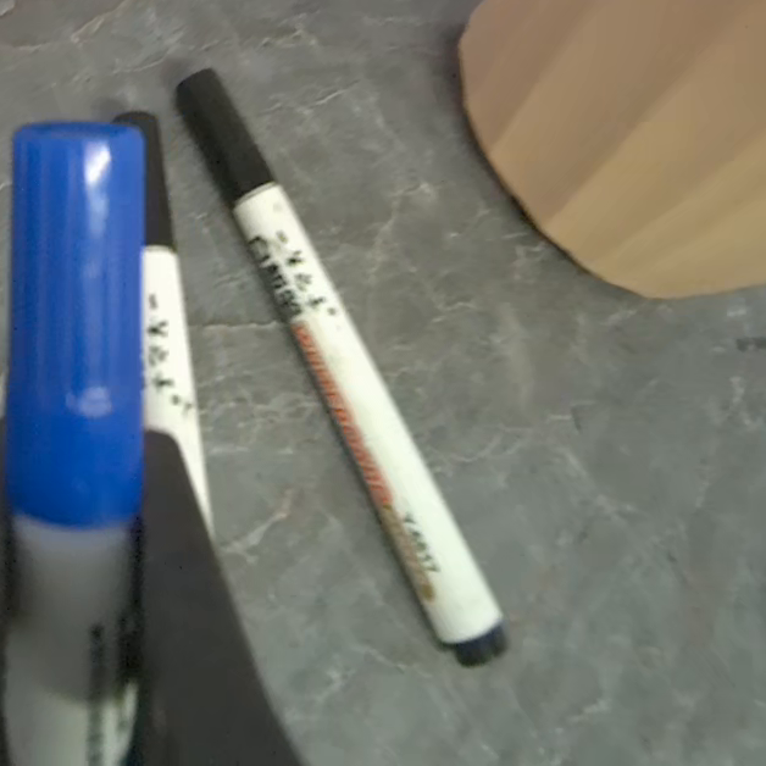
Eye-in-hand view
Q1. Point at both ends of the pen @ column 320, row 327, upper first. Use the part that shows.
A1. column 191, row 75 and column 490, row 661

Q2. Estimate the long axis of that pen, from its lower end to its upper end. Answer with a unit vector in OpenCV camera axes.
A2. x=-0.45, y=-0.89, z=-0.07

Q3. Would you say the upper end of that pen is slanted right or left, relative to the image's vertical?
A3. Left

